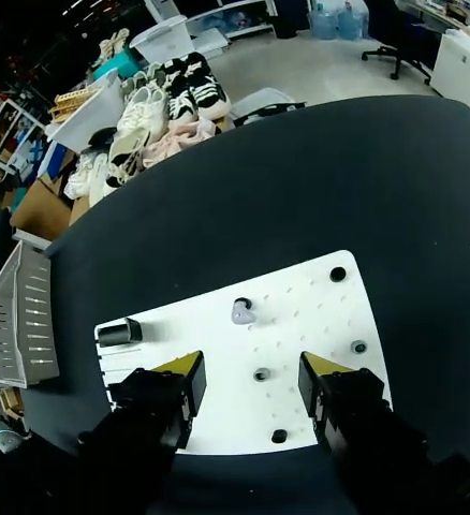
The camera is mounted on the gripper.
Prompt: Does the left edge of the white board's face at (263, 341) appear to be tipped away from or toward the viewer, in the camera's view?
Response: Away

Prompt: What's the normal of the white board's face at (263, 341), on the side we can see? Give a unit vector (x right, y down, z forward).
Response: x=-0.30, y=-0.25, z=-0.92

